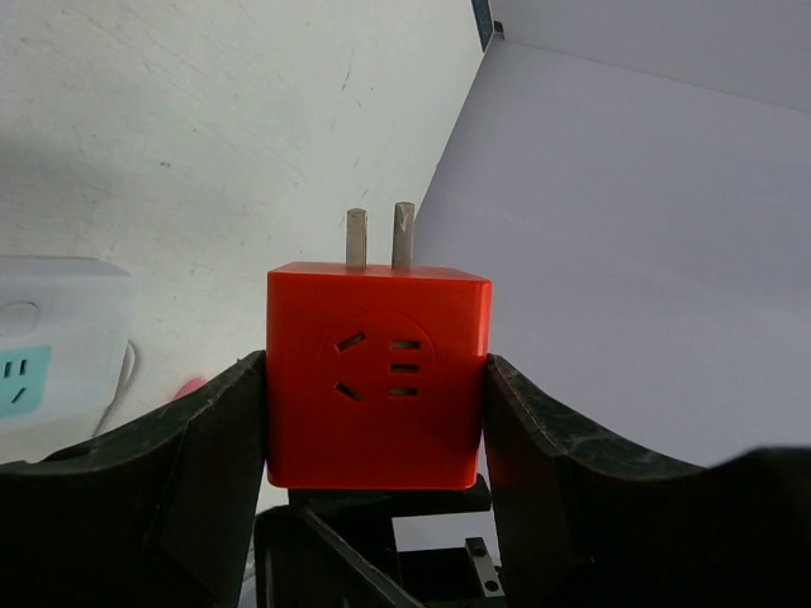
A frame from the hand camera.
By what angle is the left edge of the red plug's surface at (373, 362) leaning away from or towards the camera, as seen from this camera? 3° towards the camera
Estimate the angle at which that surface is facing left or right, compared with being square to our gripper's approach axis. 8° right
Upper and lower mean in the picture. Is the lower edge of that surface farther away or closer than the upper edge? Farther away
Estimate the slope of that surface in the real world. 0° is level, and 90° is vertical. 63°
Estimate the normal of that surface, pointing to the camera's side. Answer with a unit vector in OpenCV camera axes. (0.11, 0.16, -0.98)
